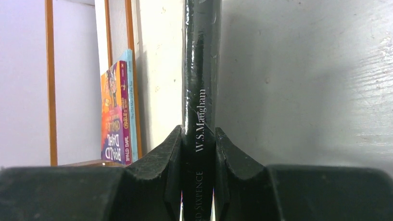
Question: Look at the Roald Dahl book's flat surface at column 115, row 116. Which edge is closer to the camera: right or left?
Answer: right

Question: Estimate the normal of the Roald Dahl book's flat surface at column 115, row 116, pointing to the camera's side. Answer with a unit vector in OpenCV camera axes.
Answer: [-0.77, 0.02, -0.64]

